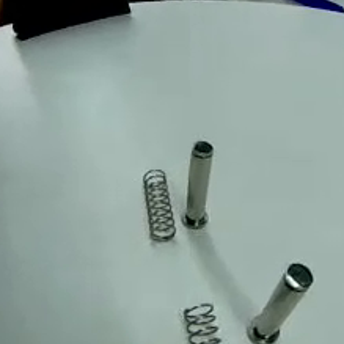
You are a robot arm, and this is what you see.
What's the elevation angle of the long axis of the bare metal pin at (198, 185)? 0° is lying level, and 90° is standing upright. 88°
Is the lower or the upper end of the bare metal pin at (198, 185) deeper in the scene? the lower end
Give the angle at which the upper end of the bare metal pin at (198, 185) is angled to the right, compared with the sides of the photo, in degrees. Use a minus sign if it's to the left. 6
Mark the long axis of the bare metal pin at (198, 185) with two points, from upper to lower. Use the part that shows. (203, 141) and (194, 228)
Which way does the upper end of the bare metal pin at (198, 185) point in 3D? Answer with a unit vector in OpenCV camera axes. [0.01, -0.74, -0.67]
